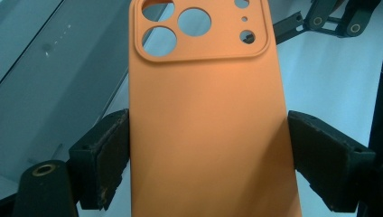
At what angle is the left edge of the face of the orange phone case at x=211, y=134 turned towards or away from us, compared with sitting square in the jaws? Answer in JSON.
{"direction": "towards", "degrees": 1}
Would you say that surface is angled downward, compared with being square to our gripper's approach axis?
no
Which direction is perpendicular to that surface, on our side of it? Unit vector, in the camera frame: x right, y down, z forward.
[0.02, -0.15, -0.99]
